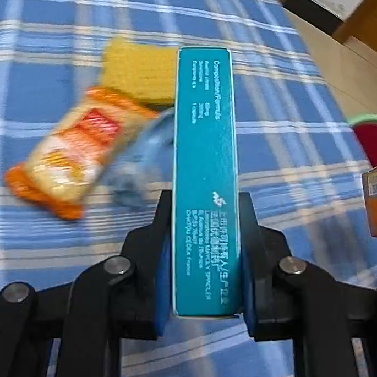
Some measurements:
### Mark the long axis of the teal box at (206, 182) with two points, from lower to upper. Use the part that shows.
(205, 317) and (207, 47)

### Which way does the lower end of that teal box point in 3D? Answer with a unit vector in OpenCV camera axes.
[-0.03, 0.98, -0.21]

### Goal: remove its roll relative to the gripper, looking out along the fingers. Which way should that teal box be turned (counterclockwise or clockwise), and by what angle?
0°

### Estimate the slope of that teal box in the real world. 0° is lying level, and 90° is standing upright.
14°

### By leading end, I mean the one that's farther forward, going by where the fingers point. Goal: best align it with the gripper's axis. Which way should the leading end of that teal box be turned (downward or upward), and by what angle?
Turn it down by 50°

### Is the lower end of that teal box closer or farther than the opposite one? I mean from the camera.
Closer

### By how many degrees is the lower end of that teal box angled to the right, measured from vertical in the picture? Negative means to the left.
-1

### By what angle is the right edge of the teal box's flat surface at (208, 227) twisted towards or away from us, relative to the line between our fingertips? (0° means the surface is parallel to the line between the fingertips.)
Towards by 2°

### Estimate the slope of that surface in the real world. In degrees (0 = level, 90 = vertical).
29°

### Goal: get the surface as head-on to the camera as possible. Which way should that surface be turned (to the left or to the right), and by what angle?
Turn it right by 1°

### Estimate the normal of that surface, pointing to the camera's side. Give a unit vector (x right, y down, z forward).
[-0.08, -0.21, -0.98]

